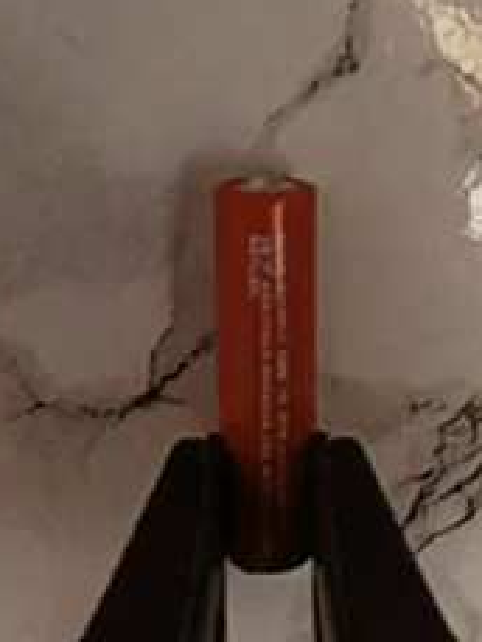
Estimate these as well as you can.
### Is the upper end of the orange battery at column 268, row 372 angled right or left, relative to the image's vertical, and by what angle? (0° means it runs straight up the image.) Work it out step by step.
Ends: upper column 266, row 175; lower column 269, row 570
Result: 0 degrees

